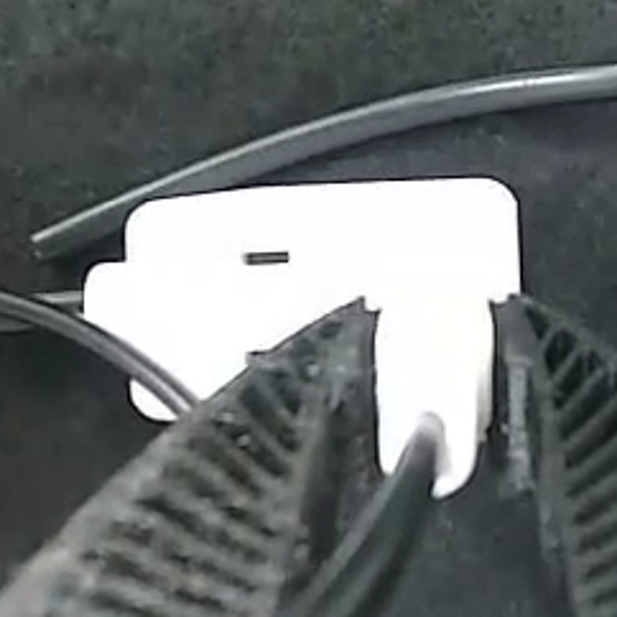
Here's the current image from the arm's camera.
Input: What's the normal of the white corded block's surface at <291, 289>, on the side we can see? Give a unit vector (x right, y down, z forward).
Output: [-0.23, -0.07, -0.97]
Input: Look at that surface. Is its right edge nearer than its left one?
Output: Yep.
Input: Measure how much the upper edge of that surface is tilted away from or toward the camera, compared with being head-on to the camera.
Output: 5° away from the camera.
